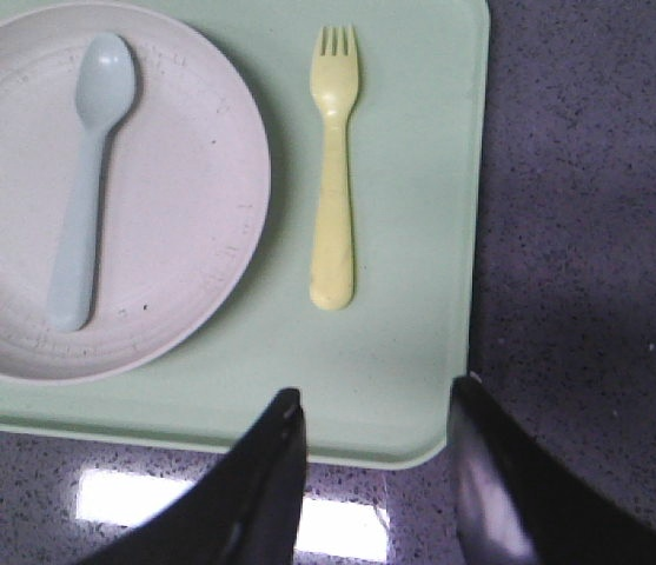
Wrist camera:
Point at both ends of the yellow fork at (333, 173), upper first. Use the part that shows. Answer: (334, 25) and (332, 309)
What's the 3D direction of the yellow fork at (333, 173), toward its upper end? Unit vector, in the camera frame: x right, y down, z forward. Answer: [0.01, -0.99, 0.15]
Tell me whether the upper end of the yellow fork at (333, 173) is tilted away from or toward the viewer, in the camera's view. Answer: away
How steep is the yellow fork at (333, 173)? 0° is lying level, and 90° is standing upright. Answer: 1°
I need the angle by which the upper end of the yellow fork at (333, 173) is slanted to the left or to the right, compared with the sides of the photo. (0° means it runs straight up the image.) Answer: 0°
